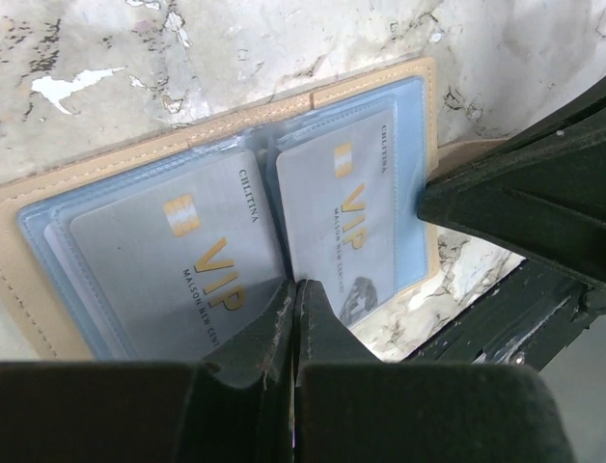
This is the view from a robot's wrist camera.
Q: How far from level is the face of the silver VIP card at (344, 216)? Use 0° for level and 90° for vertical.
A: 6°
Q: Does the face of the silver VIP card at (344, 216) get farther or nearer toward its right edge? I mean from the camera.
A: farther
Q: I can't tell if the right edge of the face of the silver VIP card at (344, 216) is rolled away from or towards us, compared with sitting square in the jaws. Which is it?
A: away from us
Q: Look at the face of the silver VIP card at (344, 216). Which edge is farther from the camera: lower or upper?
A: the lower edge
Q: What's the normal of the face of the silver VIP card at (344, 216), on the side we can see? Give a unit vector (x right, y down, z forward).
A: (0.60, 0.30, -0.74)
